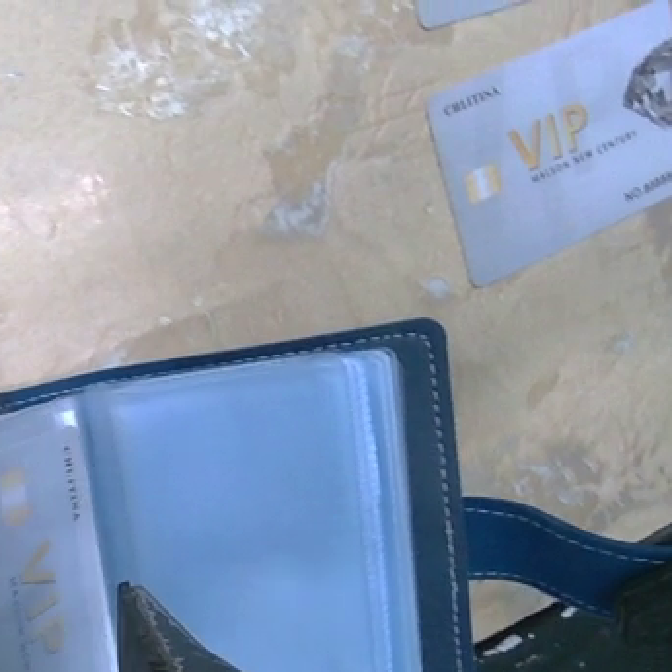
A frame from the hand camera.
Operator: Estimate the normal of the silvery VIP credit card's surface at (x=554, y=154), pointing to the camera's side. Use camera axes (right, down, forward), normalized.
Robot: [0.56, -0.01, -0.83]
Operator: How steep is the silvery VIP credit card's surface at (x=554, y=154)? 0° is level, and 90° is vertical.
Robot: 0°
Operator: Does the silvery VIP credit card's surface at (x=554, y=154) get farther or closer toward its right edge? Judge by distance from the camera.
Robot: farther
